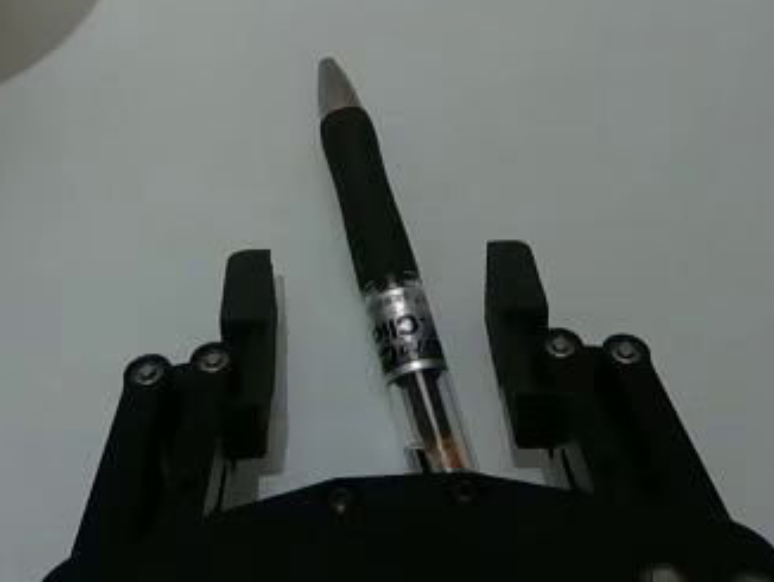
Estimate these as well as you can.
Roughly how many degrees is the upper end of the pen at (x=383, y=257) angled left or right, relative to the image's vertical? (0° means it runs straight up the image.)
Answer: Left by 16°
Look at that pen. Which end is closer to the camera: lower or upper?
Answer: The lower end
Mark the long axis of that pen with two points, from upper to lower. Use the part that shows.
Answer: (x=325, y=58) and (x=446, y=476)
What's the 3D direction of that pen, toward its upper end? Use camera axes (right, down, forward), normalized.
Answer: (-0.25, -0.87, 0.42)
